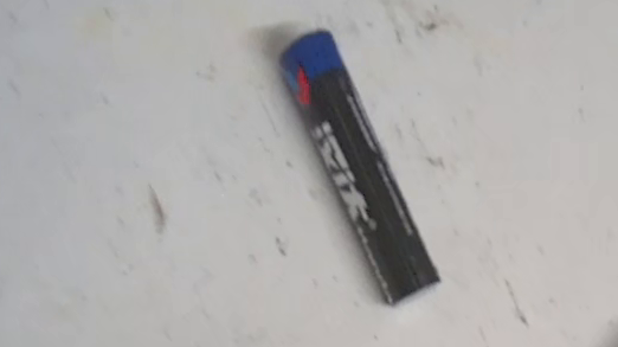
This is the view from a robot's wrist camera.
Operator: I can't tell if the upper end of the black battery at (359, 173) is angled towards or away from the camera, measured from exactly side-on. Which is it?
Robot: Away.
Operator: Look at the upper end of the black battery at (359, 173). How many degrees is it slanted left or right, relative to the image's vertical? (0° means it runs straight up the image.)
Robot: Left by 24 degrees.
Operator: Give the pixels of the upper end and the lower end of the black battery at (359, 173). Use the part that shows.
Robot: (299, 38) and (413, 294)
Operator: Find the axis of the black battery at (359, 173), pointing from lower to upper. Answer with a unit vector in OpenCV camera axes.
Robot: x=-0.43, y=-0.88, z=0.22
